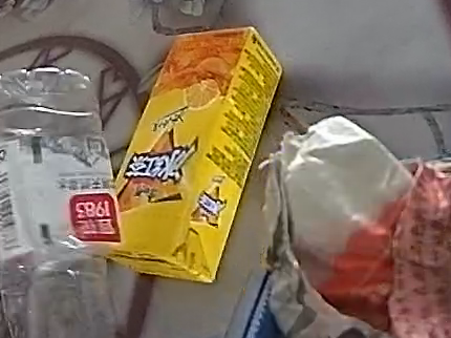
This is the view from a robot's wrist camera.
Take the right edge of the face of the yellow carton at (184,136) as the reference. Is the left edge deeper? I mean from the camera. yes
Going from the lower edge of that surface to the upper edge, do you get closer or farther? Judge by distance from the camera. farther
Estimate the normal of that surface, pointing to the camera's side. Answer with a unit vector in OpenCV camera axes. (-0.50, -0.50, -0.71)
